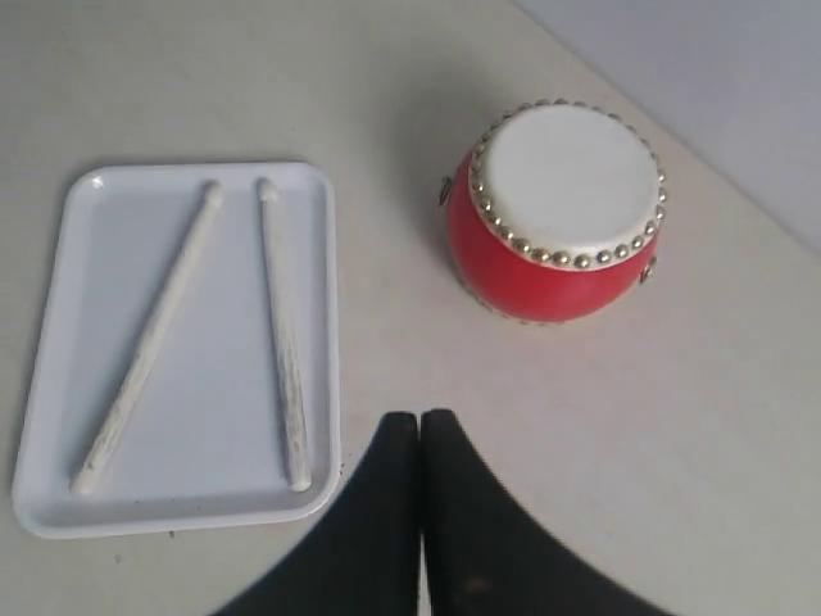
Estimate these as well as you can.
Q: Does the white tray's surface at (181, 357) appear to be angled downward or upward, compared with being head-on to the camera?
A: up
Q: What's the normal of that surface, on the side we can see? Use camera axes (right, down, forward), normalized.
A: x=0.06, y=-0.39, z=-0.92
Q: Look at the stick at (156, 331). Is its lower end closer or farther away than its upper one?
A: closer
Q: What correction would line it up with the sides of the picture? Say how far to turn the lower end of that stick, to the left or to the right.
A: turn it right by 23 deg
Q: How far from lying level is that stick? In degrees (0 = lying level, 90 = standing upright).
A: 0 deg
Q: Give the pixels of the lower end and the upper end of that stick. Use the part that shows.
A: (84, 495) and (219, 184)
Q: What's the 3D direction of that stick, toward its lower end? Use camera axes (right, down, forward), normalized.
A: x=-0.22, y=0.89, z=-0.39
